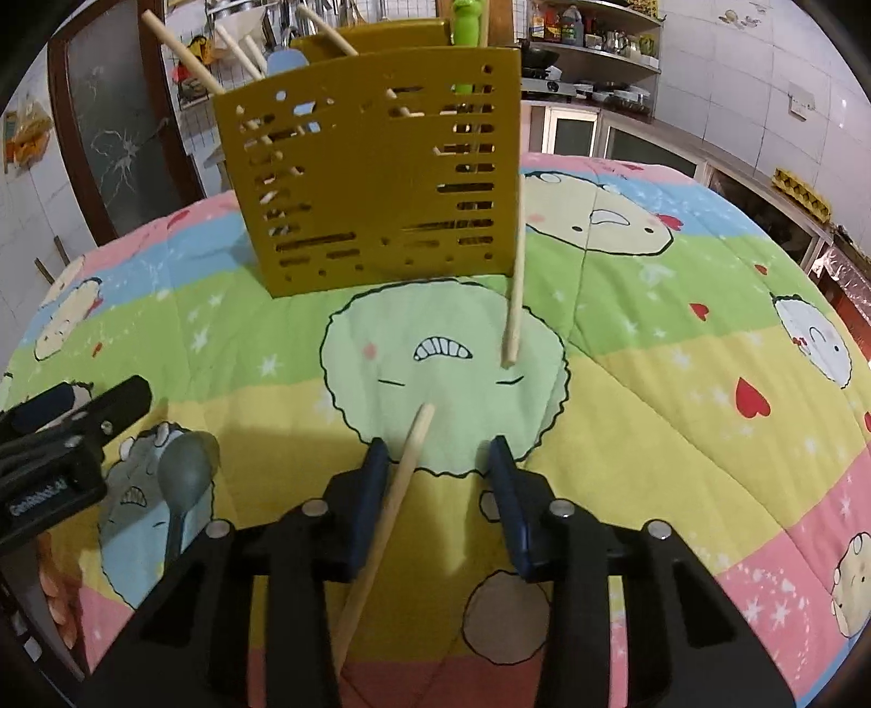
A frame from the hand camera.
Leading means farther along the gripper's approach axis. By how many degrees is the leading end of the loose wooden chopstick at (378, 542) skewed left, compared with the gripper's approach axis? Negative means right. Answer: -20
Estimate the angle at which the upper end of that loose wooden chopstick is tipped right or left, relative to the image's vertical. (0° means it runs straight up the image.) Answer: Right by 20°
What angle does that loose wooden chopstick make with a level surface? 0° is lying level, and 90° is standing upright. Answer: 1°
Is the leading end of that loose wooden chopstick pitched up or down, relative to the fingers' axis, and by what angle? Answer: Up by 37°
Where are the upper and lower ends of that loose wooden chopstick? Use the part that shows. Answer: (429, 403) and (328, 676)
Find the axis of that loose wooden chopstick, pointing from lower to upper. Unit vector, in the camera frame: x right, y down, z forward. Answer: (0.29, -0.75, 0.60)
